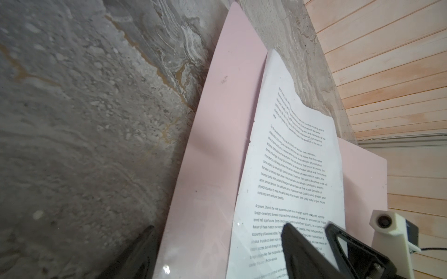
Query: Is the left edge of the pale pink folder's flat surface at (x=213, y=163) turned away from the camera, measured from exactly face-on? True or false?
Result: false
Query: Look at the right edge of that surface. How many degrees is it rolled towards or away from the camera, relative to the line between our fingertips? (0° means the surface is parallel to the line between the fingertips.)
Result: 37 deg away
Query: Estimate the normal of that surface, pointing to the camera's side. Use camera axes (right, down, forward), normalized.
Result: [0.63, -0.08, -0.77]
